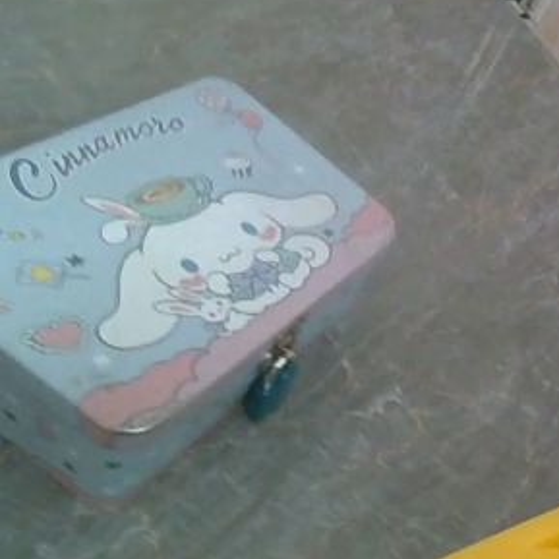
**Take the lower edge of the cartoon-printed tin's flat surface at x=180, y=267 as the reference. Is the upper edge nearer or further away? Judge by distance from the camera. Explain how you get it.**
Normal (right, down, forward): (0.24, -0.57, -0.79)
Result: further away

